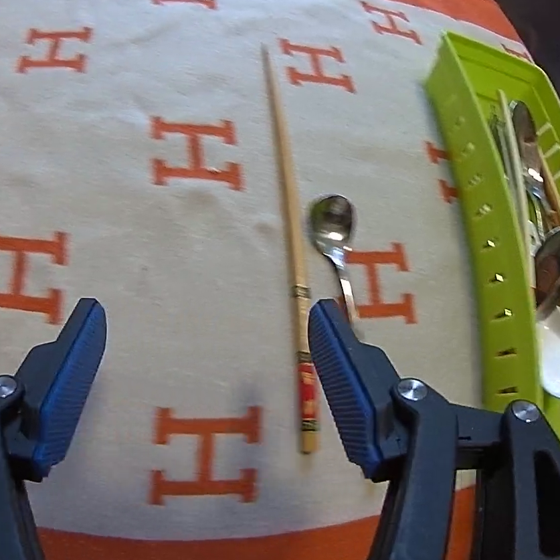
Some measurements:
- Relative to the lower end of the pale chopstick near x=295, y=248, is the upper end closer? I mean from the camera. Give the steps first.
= Ends: upper x=266, y=44; lower x=308, y=453
Axis, lower to upper (right, down, forward): [-0.08, -0.96, 0.26]
Result: No
